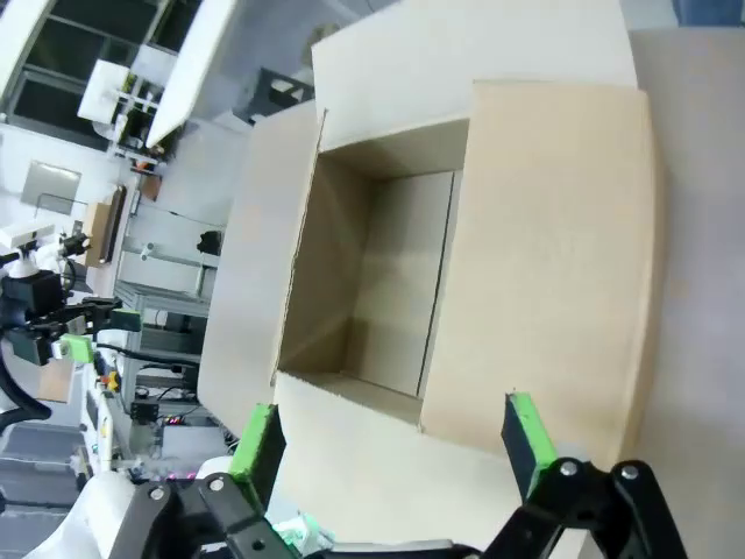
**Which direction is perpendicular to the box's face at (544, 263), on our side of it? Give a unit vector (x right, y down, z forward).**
(-0.45, -0.12, -0.88)

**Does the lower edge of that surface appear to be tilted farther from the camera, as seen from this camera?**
Nope.

